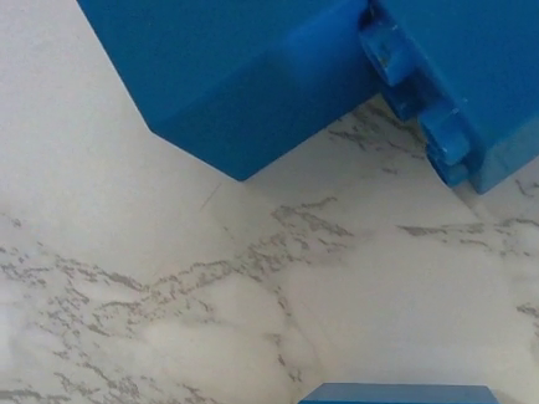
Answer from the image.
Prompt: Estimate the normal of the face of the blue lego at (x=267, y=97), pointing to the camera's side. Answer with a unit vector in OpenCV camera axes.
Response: (0.44, 0.82, -0.36)

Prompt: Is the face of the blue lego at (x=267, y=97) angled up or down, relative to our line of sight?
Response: Down.

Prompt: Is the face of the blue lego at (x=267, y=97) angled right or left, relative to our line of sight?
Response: Right.

